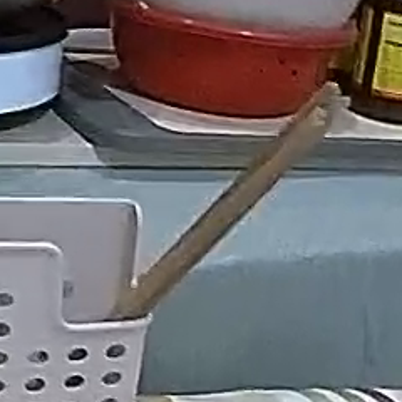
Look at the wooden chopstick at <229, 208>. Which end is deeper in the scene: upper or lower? Lower.
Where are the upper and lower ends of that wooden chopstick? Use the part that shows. <338, 92> and <117, 322>
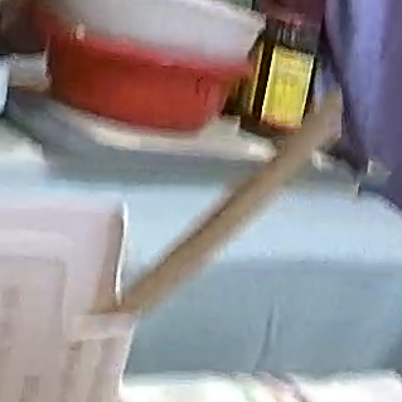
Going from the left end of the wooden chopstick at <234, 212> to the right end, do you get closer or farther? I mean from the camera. Closer.
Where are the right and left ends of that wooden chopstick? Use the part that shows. <344, 102> and <117, 318>
